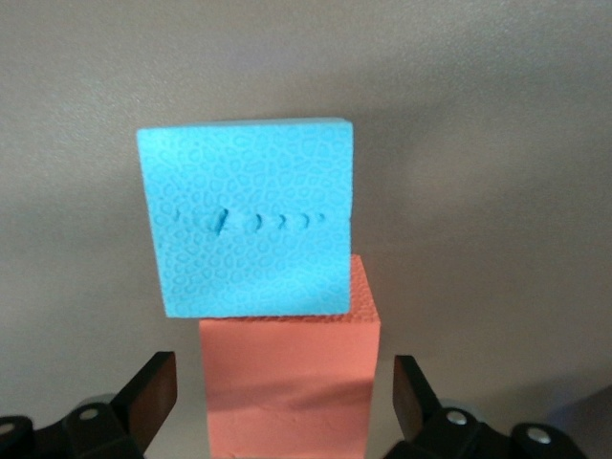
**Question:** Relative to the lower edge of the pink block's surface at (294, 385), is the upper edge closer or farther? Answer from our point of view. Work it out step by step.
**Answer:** Normal (right, down, forward): x=-0.01, y=0.32, z=-0.95
Result: Closer.

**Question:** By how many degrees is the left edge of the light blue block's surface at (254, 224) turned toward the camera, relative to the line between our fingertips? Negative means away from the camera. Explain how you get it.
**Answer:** Normal (right, down, forward): x=-0.01, y=0.31, z=-0.95
Line between the fingertips: x=1.00, y=-0.02, z=-0.01
Result: 0

